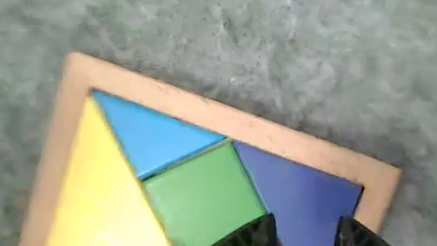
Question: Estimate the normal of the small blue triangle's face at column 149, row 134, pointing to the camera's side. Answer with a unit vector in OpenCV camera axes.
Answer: (-0.22, 0.05, -0.97)

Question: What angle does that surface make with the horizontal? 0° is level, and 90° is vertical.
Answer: 1°

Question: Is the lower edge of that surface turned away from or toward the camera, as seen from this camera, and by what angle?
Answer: away by 5°

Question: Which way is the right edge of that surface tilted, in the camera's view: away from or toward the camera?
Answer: toward

